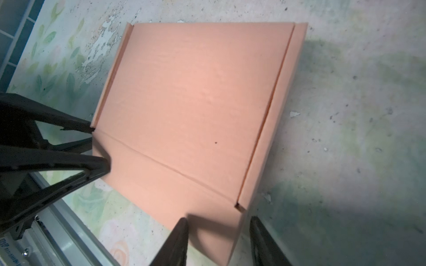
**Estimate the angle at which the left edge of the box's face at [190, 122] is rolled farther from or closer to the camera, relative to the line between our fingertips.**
Farther by 23 degrees

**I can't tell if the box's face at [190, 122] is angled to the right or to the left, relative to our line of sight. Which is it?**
Left

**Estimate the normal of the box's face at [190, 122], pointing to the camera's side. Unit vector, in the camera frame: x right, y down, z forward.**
x=-0.41, y=-0.19, z=-0.89

